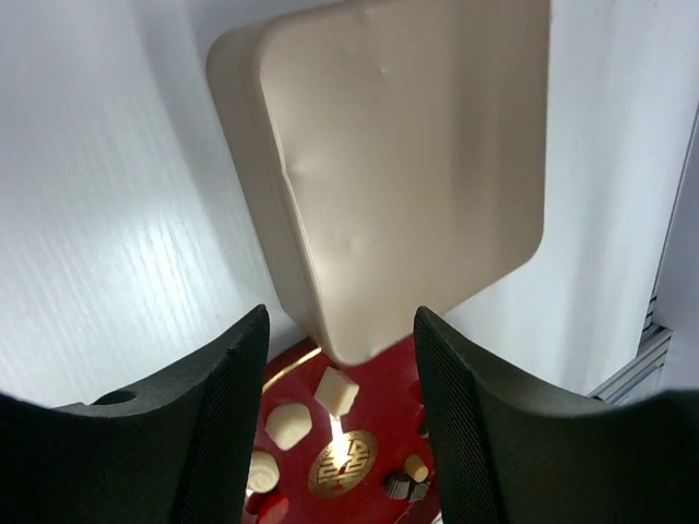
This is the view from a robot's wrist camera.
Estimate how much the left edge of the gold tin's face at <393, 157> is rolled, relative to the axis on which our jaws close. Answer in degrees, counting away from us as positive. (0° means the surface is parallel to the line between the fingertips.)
-31
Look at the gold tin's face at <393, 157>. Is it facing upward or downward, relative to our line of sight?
downward
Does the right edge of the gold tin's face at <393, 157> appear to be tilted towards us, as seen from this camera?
no
